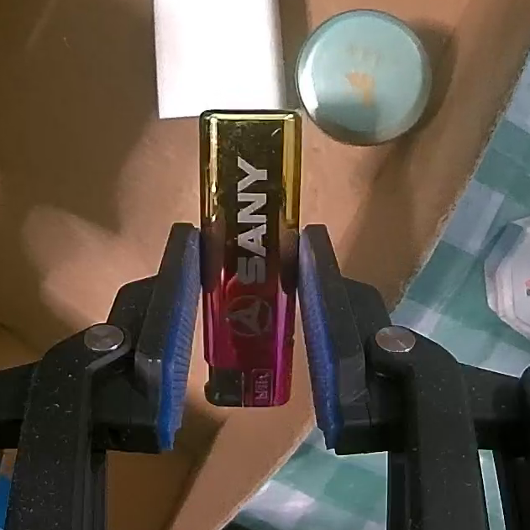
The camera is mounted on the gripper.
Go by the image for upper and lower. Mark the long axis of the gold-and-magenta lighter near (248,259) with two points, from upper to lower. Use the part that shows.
(245,111) and (252,406)
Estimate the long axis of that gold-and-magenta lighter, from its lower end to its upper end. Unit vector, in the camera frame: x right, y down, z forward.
(-0.02, -0.93, -0.36)
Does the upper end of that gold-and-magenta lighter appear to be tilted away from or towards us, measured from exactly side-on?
Towards us
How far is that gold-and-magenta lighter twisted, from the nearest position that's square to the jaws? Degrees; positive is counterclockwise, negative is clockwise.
2
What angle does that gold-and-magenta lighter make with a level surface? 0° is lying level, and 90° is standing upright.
7°
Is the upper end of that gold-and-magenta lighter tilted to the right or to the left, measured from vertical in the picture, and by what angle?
To the left by 1°
